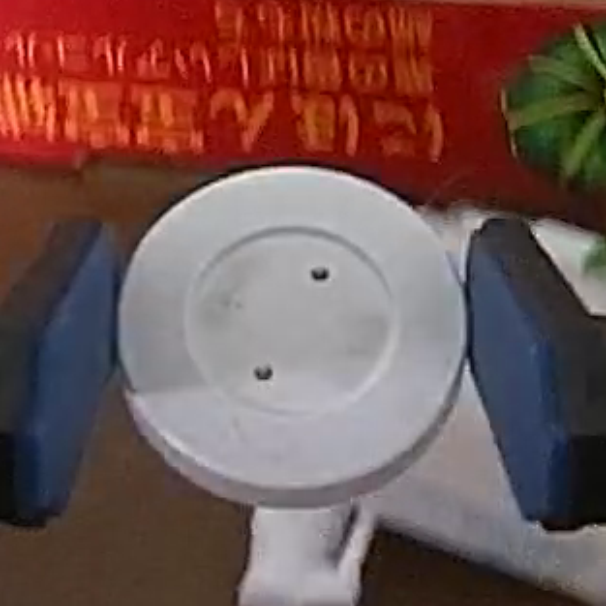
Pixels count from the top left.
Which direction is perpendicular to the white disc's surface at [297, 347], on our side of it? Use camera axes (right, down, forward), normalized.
[-0.01, -0.38, -0.93]
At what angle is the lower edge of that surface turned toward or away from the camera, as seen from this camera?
20° toward
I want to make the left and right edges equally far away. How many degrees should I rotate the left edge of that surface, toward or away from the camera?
turn it 1° toward the camera
